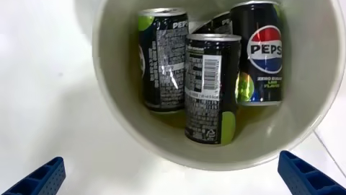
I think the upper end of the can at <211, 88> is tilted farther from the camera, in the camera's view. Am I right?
No

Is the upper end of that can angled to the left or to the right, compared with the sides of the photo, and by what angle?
3° right

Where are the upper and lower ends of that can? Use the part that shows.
<214, 34> and <208, 144>

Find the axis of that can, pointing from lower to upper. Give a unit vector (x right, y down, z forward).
x=0.02, y=-0.96, z=-0.26

